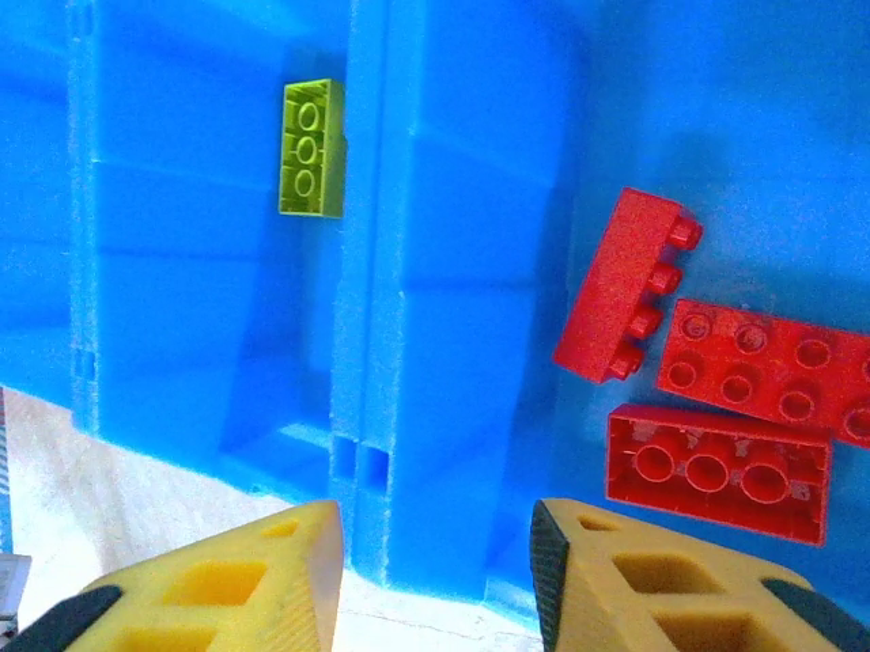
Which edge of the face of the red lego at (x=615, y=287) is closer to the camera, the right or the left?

The right edge

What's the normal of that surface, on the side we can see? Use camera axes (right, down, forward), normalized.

x=-0.54, y=0.04, z=-0.84

